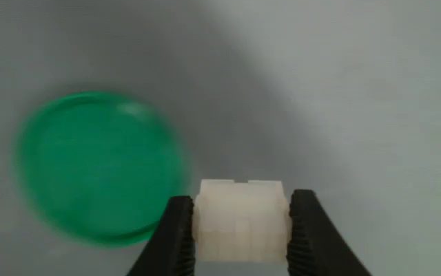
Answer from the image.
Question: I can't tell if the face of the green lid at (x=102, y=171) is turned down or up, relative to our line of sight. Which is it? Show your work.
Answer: Normal (right, down, forward): [0.00, 0.40, -0.91]
Result: down

